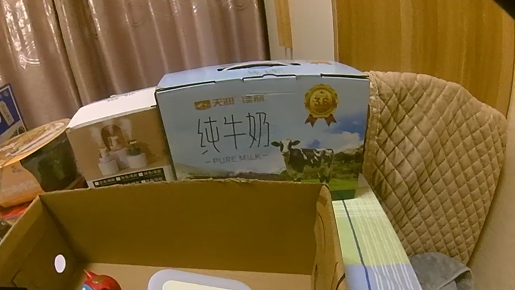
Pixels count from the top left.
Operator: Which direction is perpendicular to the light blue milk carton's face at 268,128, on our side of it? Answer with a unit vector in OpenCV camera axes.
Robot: x=0.17, y=0.41, z=-0.90
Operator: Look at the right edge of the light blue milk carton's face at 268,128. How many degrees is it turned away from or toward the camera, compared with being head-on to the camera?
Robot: Away by 12 degrees.
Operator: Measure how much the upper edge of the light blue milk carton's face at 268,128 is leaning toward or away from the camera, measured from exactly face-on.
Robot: Toward by 22 degrees.
